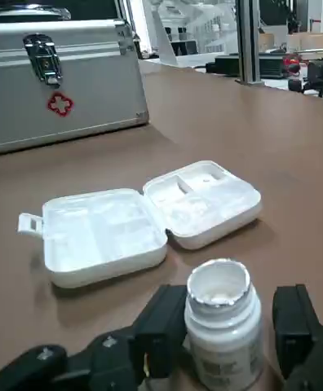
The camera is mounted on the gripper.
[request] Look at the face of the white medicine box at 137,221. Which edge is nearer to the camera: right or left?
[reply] right
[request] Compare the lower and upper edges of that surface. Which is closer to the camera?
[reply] lower
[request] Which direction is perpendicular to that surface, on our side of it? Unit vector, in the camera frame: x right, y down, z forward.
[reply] [-0.18, -0.88, -0.44]
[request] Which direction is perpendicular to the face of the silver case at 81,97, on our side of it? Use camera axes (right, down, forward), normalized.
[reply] [0.32, 0.39, -0.86]
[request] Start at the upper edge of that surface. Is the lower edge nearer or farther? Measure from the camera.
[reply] farther
